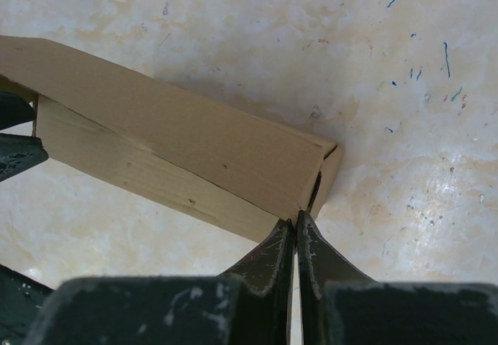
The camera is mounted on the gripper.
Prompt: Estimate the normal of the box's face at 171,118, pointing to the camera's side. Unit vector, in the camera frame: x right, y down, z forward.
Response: x=0.08, y=-0.74, z=-0.67

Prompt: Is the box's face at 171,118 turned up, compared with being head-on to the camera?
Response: yep

